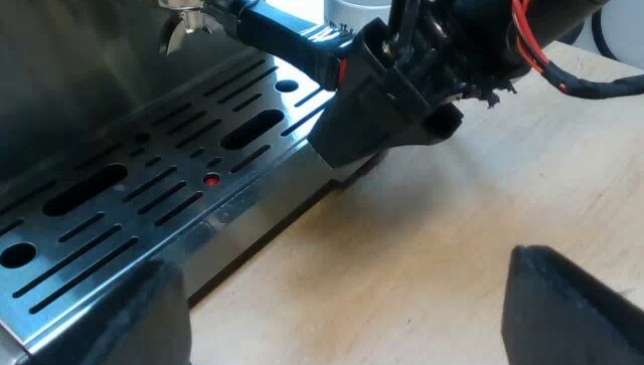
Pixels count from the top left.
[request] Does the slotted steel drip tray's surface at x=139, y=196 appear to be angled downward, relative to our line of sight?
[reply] No.
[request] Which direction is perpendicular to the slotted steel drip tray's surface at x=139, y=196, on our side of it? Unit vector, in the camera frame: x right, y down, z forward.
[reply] x=0.01, y=-0.74, z=-0.67
